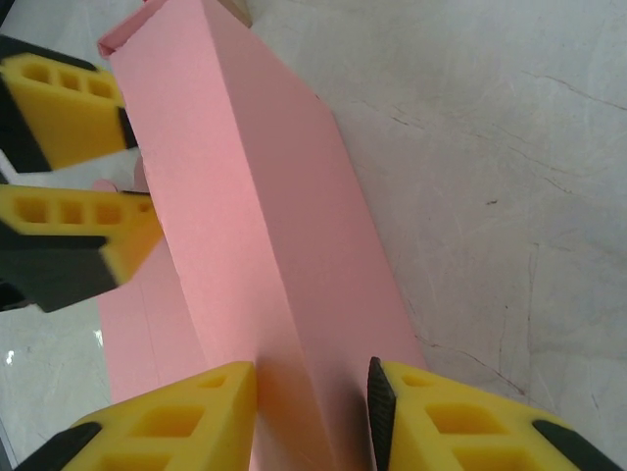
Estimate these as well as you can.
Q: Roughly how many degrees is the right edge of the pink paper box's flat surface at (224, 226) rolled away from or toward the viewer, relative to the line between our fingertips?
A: Toward by 27 deg
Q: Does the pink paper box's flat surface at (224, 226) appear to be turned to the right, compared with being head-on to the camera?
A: No
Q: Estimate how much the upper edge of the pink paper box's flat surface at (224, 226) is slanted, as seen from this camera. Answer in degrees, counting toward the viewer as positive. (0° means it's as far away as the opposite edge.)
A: -3
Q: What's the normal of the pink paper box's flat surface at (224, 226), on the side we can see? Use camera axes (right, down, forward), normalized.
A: x=-0.45, y=-0.02, z=-0.89
